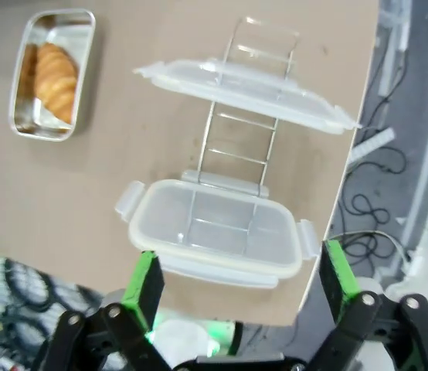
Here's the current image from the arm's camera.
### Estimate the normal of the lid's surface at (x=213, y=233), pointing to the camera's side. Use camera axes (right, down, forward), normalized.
x=0.19, y=-0.88, z=-0.44

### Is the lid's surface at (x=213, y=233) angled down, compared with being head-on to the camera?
No

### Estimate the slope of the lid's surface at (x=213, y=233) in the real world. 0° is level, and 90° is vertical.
77 deg

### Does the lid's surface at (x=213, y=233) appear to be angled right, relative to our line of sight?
Yes

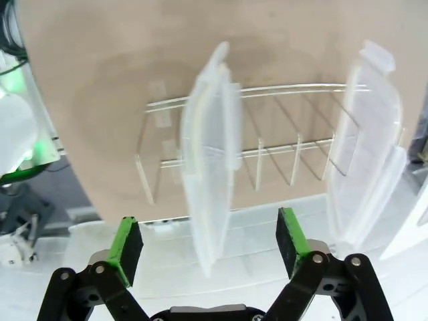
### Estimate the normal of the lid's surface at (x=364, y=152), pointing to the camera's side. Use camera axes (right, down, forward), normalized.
x=-0.98, y=-0.07, z=0.17

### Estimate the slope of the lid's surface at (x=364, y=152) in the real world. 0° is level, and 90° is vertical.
74 deg

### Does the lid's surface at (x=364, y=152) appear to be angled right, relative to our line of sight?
No

